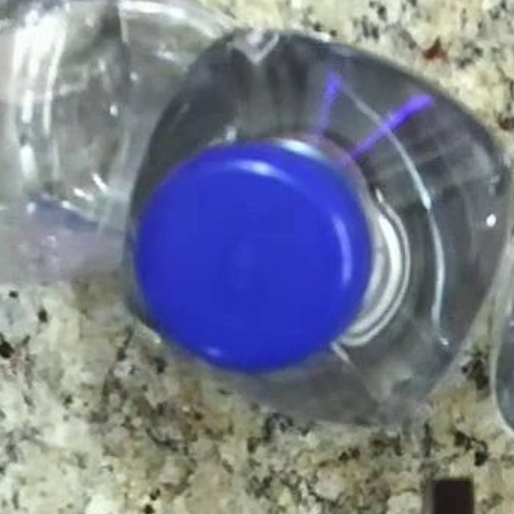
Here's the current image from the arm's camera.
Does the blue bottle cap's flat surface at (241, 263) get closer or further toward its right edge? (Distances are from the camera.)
closer

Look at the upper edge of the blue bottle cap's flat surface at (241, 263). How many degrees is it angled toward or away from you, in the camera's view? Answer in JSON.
{"direction": "toward", "degrees": 4}

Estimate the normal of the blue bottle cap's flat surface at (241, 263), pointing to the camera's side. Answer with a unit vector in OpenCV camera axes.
(-0.17, 0.07, -0.98)

